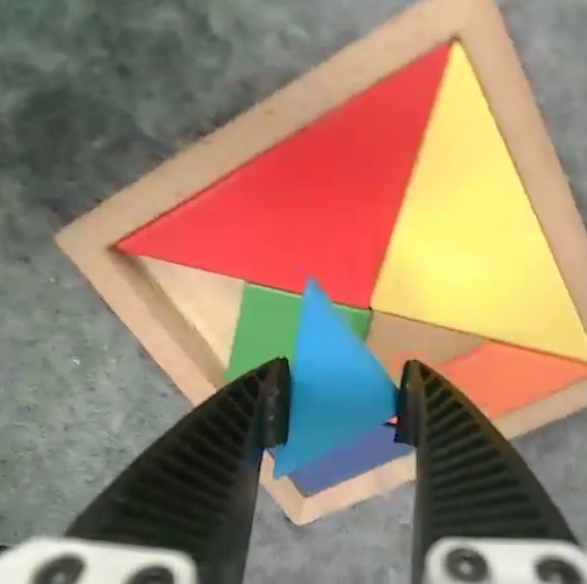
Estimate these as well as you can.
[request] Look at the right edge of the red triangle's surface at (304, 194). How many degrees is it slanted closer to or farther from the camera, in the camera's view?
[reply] closer by 4°
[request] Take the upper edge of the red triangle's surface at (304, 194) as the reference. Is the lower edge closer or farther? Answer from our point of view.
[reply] farther
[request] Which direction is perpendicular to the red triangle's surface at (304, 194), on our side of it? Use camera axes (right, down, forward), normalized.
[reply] [-0.08, 0.41, -0.91]
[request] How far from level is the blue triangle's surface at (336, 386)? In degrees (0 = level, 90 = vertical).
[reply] 24°
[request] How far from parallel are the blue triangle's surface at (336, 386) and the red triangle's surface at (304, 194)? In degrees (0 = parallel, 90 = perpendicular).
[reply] 23°
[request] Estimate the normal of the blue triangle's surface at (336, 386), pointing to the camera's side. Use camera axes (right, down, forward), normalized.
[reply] [-0.16, 0.03, -0.99]
